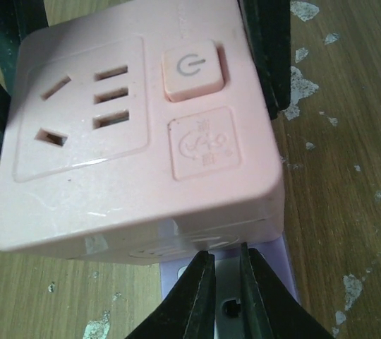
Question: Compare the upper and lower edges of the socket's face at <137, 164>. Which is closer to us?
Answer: lower

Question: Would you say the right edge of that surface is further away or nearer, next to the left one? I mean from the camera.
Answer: nearer

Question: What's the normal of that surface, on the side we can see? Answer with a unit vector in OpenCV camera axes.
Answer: x=-0.30, y=-0.35, z=-0.89

